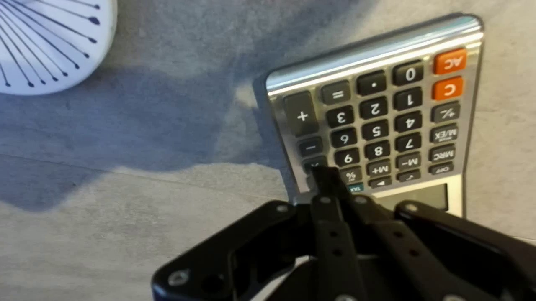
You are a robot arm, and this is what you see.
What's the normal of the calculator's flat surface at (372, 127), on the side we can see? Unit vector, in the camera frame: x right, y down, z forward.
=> (0.05, 0.60, -0.80)
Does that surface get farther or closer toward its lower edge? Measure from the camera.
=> farther
